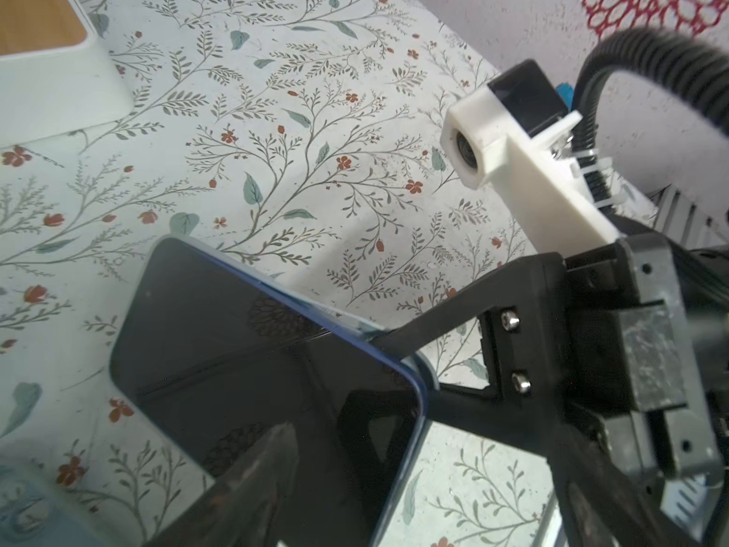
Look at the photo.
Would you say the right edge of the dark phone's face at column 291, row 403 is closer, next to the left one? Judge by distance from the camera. Yes
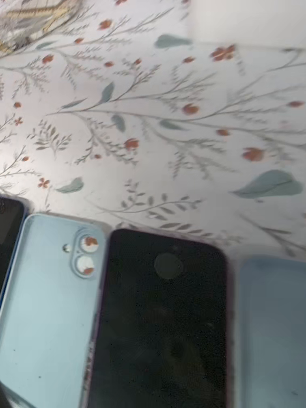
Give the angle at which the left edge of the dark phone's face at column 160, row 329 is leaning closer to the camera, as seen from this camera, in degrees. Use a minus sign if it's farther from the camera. -1
